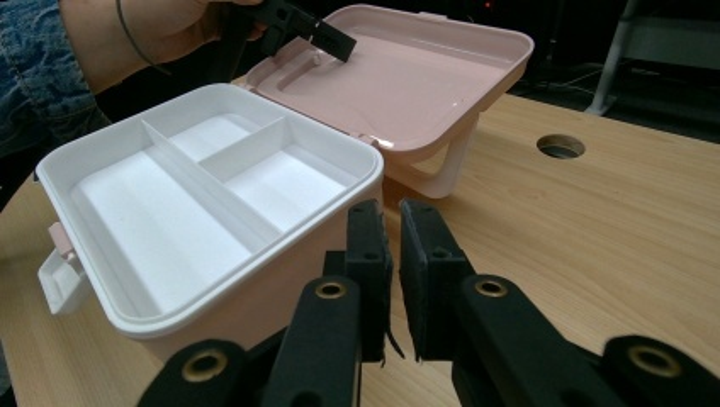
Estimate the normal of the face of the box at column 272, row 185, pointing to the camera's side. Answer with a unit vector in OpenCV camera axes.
[-0.14, -0.72, -0.68]
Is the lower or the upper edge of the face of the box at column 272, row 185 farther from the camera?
upper
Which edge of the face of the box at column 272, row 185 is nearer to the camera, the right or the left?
right
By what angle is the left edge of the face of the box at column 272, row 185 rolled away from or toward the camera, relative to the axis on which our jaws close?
9 degrees away
